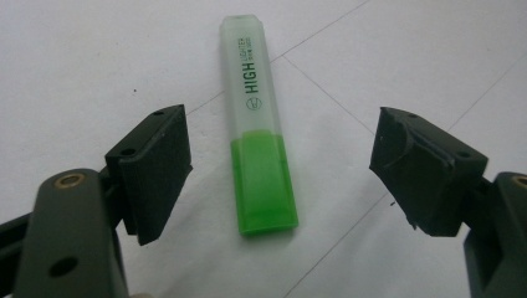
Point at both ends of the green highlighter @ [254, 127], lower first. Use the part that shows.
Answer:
[268, 231] and [239, 15]
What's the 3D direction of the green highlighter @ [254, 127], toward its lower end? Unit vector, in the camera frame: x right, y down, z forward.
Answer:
[0.13, 0.91, -0.40]
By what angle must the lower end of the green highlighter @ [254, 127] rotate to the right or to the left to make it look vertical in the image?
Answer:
Turn it 8 deg left.
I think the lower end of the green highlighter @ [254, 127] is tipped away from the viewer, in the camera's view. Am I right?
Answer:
No.
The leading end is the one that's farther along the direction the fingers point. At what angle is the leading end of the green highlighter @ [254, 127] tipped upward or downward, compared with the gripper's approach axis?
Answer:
49 deg up.
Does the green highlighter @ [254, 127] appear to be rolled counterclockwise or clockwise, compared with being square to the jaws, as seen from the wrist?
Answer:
CCW.
